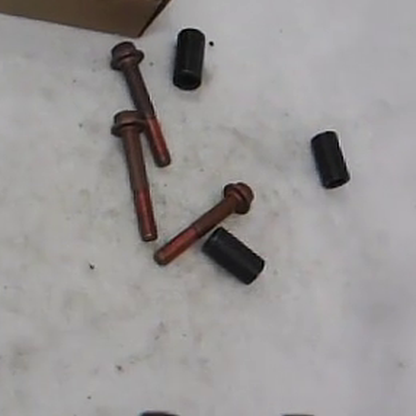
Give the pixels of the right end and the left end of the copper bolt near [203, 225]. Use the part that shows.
[250, 188] and [157, 262]
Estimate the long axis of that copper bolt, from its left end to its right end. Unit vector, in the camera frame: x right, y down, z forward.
x=0.66, y=-0.51, z=0.56
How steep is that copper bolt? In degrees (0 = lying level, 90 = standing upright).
3°
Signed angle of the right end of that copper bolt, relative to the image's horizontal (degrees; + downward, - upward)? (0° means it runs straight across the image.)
-38
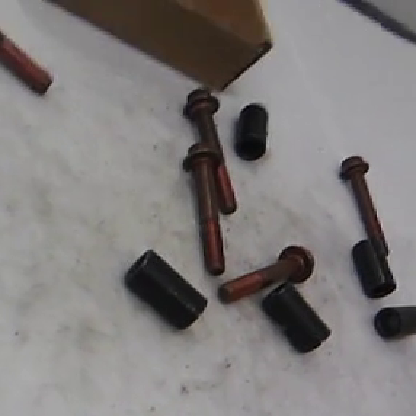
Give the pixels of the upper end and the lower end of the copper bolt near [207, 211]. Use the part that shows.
[198, 144] and [216, 275]
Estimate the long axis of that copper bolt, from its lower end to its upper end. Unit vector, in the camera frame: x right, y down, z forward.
x=-0.12, y=-0.80, z=0.59
